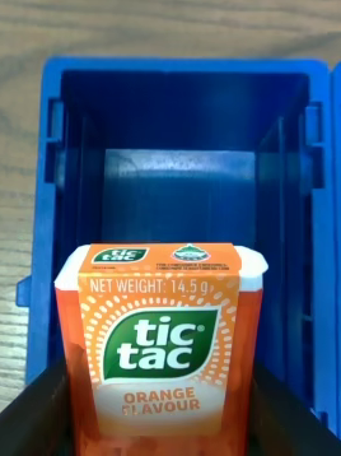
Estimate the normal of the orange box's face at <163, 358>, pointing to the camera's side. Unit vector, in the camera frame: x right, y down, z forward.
x=0.01, y=0.30, z=-0.95

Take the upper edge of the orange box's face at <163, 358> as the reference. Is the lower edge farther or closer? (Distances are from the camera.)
farther

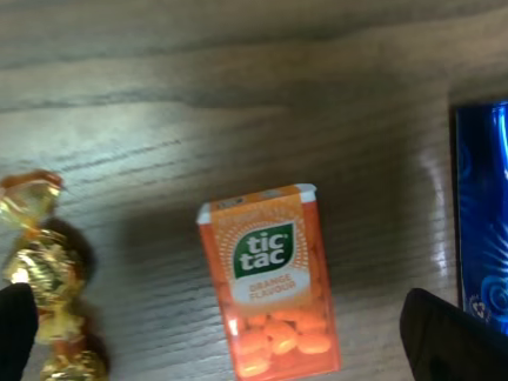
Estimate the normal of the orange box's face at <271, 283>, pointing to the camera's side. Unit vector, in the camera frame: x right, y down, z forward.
x=0.13, y=0.17, z=-0.98

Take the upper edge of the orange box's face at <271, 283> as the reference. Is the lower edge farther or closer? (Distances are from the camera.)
farther

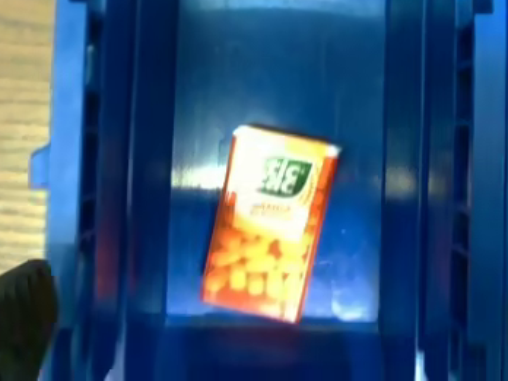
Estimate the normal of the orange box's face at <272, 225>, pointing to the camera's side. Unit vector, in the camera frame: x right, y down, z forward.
x=-0.11, y=0.16, z=-0.98

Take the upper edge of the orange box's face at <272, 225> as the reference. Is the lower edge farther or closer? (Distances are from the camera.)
farther

